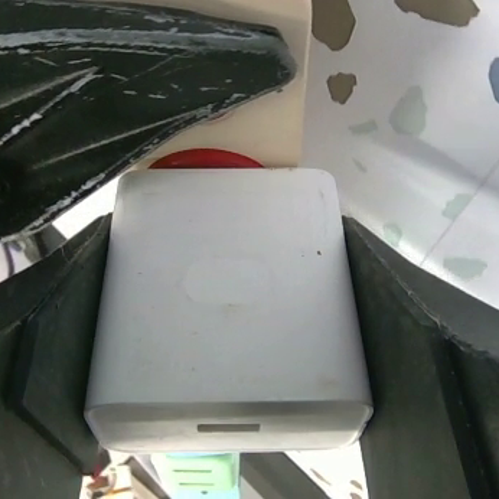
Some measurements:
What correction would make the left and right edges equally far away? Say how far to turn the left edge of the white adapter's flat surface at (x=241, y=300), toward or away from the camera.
Turn it 1° away from the camera.
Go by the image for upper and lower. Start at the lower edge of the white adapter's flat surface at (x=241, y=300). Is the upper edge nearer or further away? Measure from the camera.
Further away.
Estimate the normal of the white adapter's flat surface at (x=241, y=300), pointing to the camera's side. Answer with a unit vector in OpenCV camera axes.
[0.03, -0.50, -0.86]
